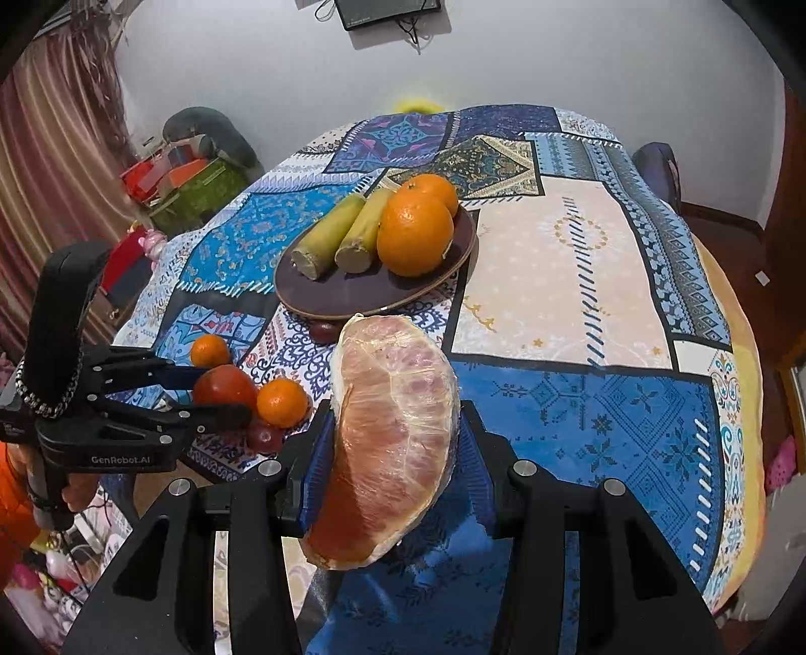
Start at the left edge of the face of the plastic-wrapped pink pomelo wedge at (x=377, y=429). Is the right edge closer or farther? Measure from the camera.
closer
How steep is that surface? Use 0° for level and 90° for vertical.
19°
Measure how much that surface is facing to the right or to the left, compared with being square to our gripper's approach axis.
left by 8°
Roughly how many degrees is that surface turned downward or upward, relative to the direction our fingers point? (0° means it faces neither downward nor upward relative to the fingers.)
up by 34°
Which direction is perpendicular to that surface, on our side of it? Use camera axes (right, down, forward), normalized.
(-0.08, -0.35, -0.93)
